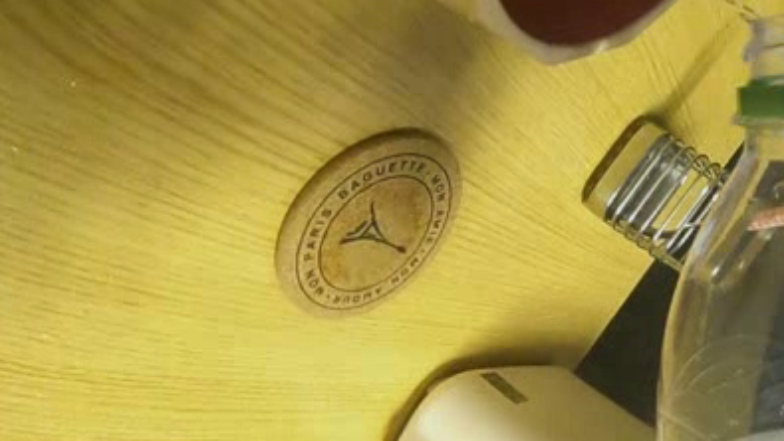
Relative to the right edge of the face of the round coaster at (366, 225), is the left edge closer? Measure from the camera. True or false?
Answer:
True.
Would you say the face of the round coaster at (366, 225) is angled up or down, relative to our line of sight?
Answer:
Down.
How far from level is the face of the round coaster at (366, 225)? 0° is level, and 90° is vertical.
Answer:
1 degree.
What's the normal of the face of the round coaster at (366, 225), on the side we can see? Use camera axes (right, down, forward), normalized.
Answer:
x=0.61, y=0.45, z=-0.66
